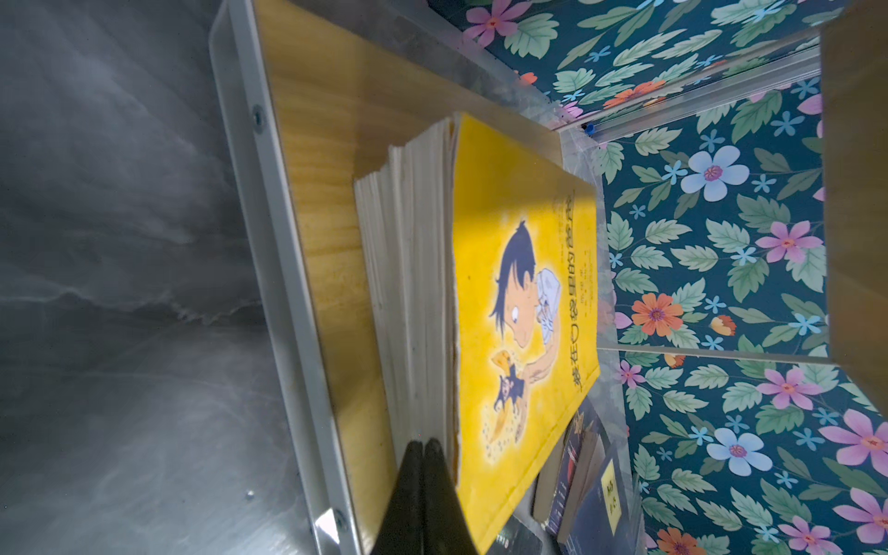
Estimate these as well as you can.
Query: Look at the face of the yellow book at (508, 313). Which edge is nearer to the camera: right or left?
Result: left
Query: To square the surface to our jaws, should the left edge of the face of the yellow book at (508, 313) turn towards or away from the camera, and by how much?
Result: turn it away from the camera by 50°
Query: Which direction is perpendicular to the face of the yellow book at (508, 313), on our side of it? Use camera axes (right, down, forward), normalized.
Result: (0.81, 0.03, -0.59)
